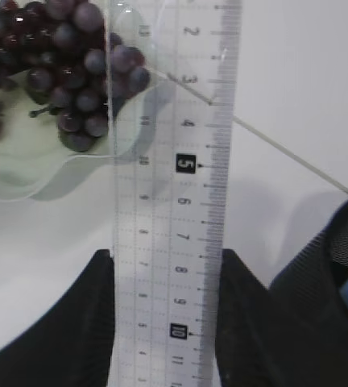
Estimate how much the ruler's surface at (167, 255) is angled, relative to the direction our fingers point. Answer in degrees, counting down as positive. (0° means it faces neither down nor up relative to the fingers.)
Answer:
-7
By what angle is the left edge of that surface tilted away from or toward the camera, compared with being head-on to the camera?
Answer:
11° away from the camera
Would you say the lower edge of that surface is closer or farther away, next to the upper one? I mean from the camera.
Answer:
Farther away
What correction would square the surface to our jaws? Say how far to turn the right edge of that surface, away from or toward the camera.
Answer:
Turn it 12° away from the camera
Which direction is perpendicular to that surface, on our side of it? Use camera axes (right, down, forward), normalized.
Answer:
x=-0.16, y=0.34, z=-0.93
